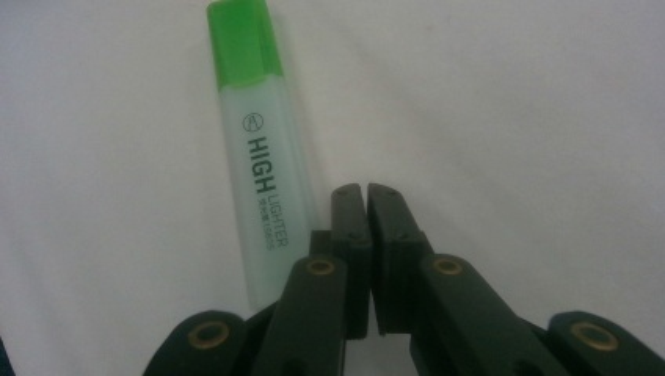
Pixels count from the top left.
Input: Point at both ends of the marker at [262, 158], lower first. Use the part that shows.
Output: [286, 302] and [236, 0]
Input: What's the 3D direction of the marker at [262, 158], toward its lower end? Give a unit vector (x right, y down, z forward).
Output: [0.19, 0.97, -0.16]
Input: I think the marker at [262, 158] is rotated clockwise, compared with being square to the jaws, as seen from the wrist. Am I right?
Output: no
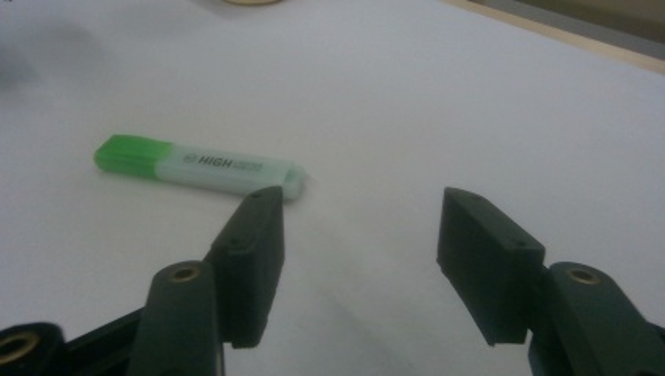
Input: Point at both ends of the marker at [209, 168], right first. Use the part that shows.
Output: [304, 179] and [94, 153]
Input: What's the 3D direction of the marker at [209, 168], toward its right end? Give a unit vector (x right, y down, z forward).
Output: [0.99, 0.12, -0.07]
